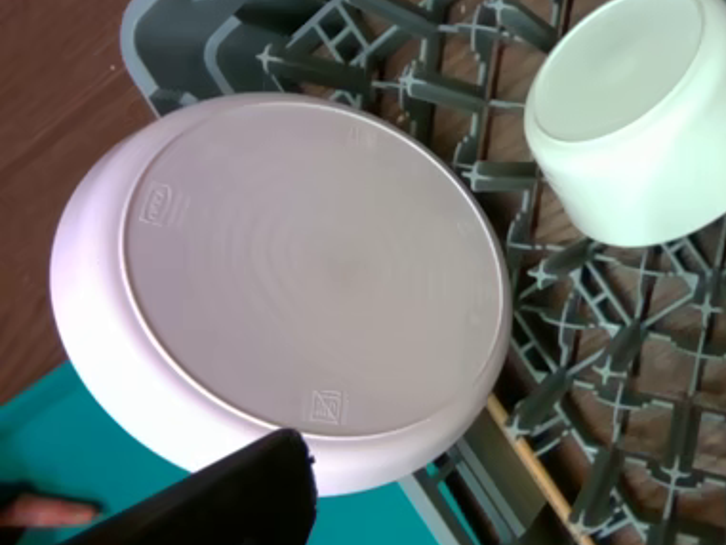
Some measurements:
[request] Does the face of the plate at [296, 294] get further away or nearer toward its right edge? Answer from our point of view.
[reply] further away
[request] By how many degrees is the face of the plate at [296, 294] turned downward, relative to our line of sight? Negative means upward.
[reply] -25
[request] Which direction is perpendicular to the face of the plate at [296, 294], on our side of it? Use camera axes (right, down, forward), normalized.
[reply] [0.39, -0.43, -0.82]
